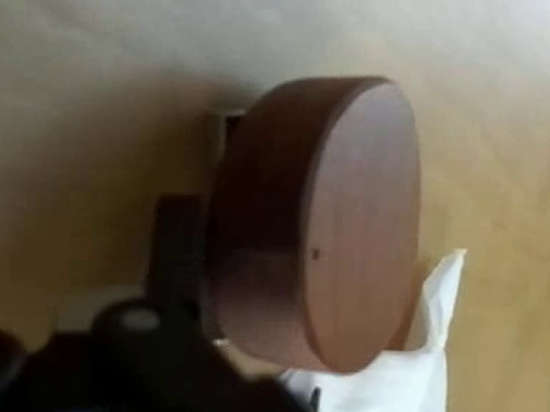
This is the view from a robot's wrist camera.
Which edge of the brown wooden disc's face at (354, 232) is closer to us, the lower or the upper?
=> Upper
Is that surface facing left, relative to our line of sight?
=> No
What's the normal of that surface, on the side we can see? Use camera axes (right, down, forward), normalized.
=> x=0.89, y=0.11, z=-0.44
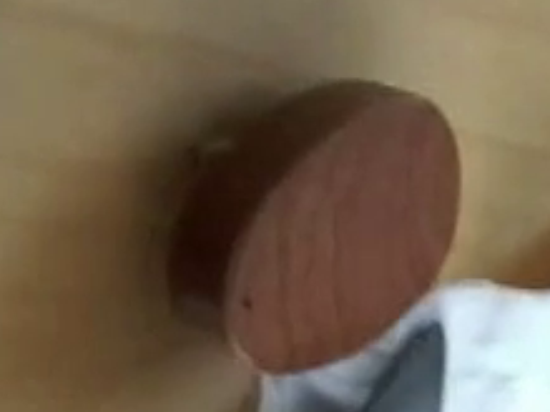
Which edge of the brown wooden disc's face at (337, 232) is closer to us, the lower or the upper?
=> Upper
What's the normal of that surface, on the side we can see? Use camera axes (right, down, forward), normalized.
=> x=0.71, y=0.27, z=-0.65
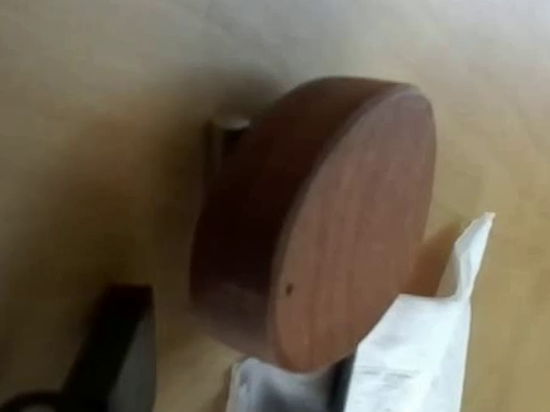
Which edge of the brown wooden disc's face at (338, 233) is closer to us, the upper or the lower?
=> Upper
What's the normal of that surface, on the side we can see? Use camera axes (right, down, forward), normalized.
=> x=0.85, y=0.24, z=-0.47
